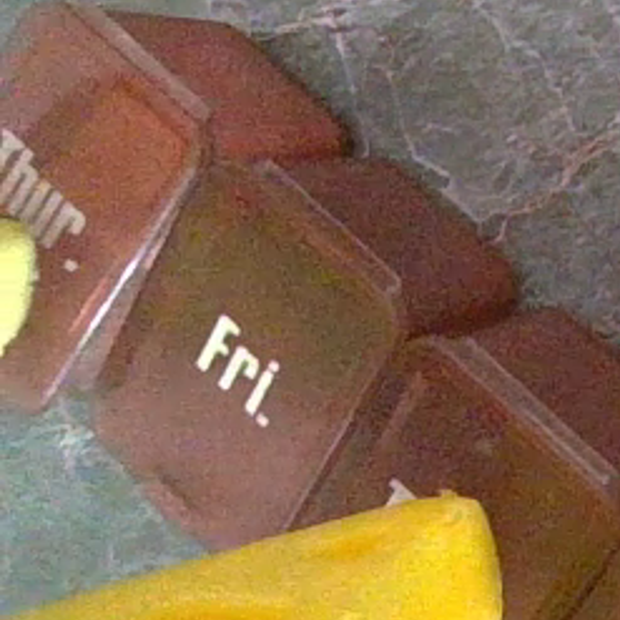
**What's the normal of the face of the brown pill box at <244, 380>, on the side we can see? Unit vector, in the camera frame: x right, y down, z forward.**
(-0.68, 0.18, -0.71)

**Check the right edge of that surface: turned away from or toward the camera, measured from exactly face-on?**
toward

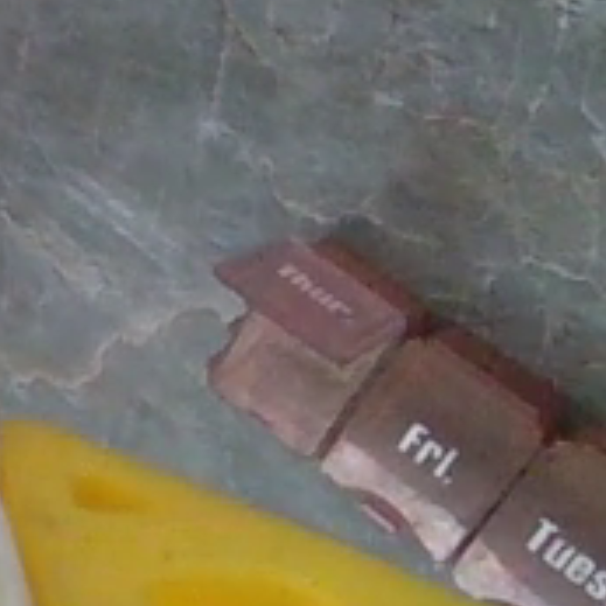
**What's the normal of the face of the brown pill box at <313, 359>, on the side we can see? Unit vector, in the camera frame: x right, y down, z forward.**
(-0.35, 0.28, -0.89)

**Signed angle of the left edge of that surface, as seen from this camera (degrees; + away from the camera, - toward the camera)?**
21

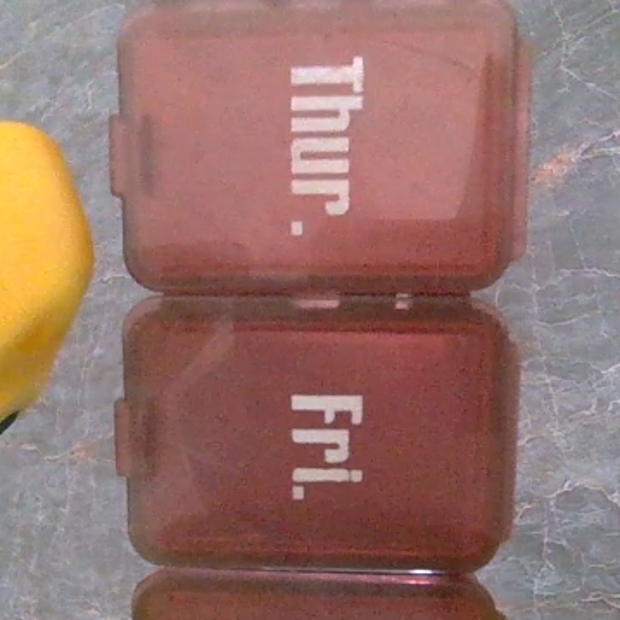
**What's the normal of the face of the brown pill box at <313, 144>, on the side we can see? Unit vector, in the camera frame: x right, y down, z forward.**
(-0.12, -0.03, -0.99)

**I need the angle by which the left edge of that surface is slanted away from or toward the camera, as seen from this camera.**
7° away

